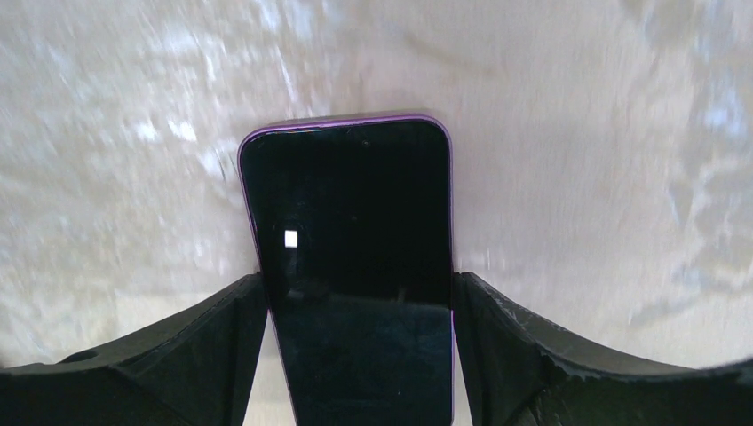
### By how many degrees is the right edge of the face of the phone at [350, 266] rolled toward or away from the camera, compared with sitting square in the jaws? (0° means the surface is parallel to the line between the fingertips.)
away by 3 degrees

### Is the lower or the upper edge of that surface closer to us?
upper

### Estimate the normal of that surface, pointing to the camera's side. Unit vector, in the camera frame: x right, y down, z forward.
x=0.05, y=0.35, z=-0.94

